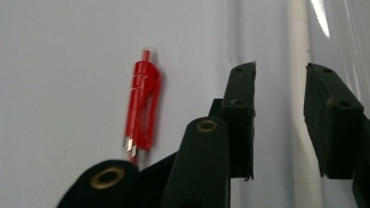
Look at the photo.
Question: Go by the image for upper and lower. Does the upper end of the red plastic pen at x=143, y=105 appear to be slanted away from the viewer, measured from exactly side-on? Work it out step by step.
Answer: Ends: upper x=151, y=50; lower x=135, y=164
Axis, lower to upper (right, down, forward): [0.06, -0.98, 0.20]
Result: Yes

